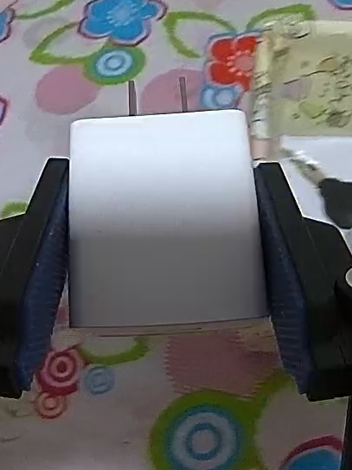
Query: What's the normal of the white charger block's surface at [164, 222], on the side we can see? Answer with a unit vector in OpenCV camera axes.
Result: [-0.04, -0.23, -0.97]
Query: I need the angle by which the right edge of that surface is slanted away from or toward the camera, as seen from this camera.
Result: Toward the camera by 4 degrees.
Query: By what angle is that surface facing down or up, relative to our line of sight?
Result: Up by 15 degrees.
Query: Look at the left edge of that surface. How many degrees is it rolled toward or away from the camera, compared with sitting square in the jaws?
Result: Away from the camera by 4 degrees.
